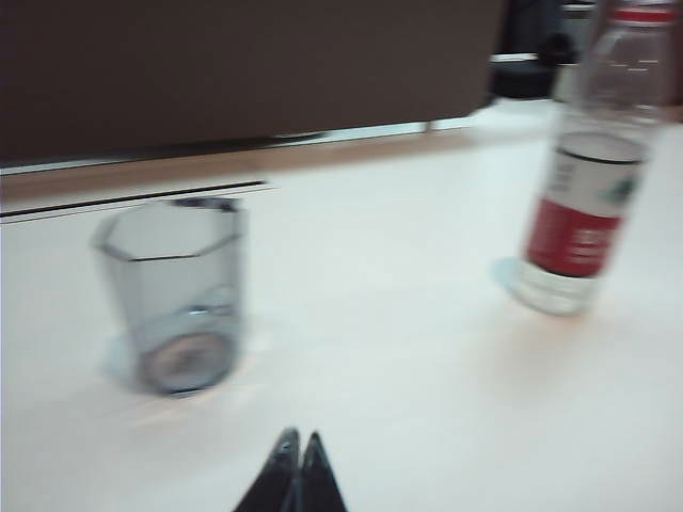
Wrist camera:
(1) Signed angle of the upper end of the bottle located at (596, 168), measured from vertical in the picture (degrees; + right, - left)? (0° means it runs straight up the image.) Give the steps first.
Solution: Ends: upper (653, 0); lower (546, 311)
Result: 19
